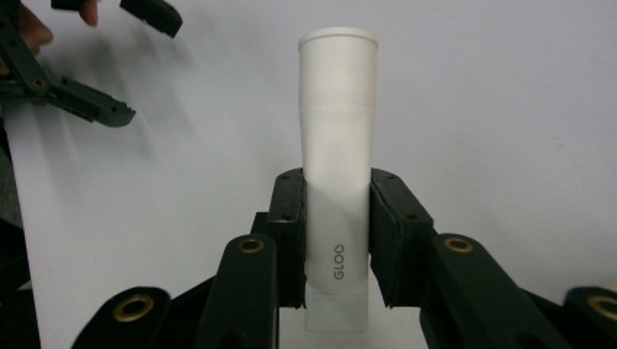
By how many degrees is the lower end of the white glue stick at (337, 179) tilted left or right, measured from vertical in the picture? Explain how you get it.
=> Ends: lower (336, 332); upper (337, 27)
Result: 0°.
